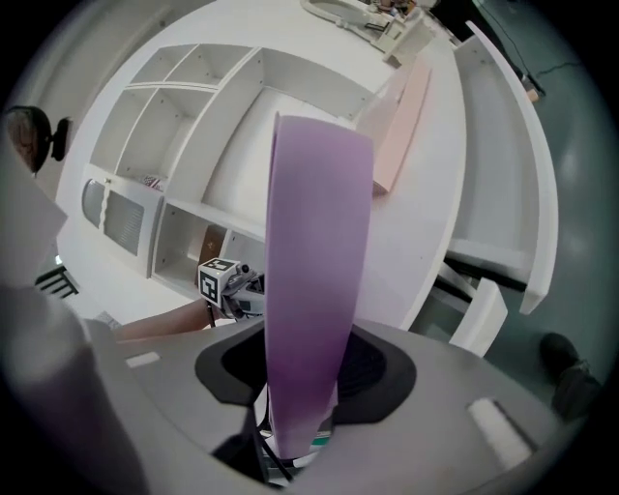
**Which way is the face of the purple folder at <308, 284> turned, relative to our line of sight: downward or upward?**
down

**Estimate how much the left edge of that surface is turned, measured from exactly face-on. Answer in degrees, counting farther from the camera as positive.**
-9

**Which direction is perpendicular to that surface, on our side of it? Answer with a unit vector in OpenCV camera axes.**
(0.15, 0.12, -0.98)

